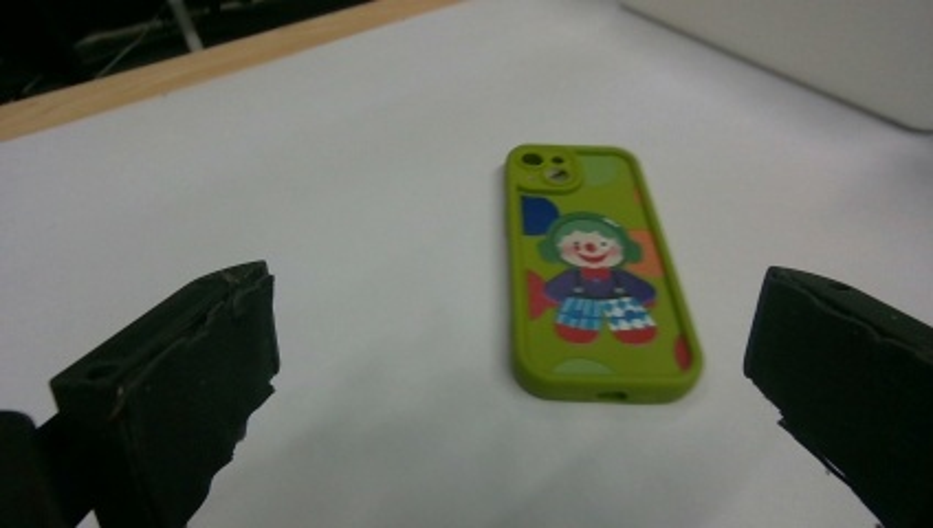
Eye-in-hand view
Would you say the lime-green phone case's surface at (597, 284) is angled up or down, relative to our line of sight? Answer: Up.
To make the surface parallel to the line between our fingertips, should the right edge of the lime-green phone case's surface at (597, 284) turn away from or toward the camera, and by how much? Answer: 0°.
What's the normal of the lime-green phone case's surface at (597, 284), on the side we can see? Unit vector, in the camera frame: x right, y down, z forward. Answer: (0.01, -0.65, -0.76)
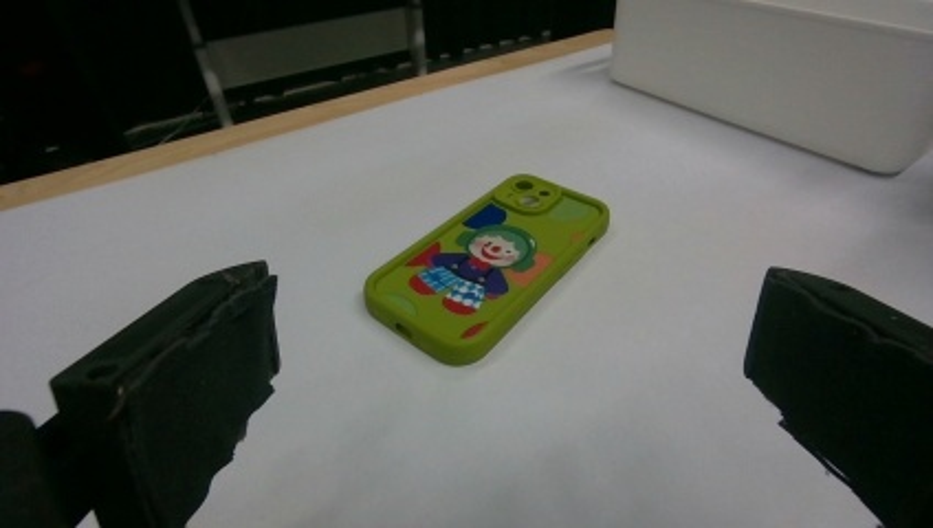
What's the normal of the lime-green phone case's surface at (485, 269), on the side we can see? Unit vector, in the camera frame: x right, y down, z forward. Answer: (-0.01, -0.76, -0.65)
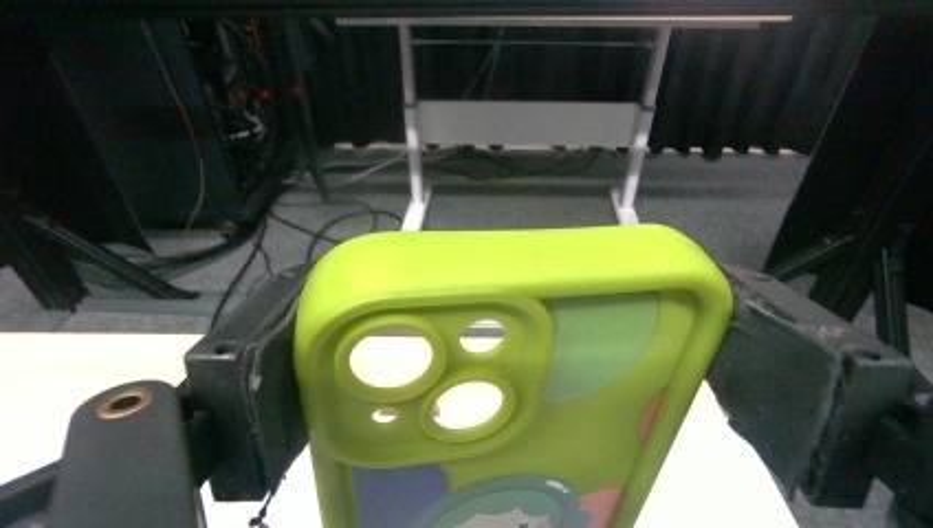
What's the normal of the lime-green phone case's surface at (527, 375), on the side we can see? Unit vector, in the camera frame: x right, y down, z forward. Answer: (0.17, 0.47, -0.87)
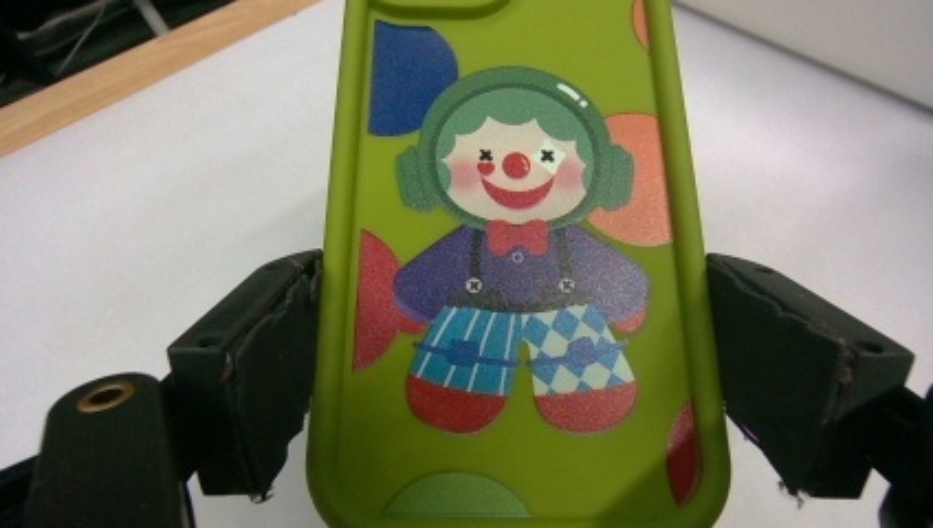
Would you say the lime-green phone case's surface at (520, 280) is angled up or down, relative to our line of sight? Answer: Up.
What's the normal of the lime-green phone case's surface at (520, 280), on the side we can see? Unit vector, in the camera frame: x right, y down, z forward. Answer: (0.00, -0.25, -0.97)
